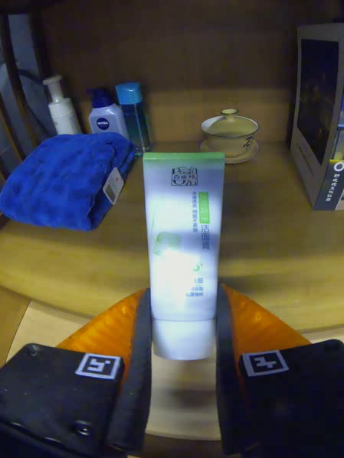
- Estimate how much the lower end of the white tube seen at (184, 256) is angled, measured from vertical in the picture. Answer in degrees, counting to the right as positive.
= 0
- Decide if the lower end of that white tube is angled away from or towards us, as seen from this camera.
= Away from us
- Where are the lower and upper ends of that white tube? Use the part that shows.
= (184, 359) and (184, 152)
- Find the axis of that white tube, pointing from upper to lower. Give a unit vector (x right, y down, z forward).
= (0.00, 0.99, 0.13)
